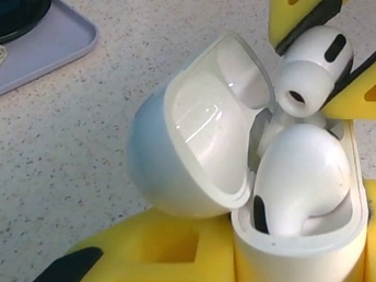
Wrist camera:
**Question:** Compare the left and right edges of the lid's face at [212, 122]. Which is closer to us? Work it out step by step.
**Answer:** Normal (right, down, forward): [0.73, -0.43, -0.52]
Result: left

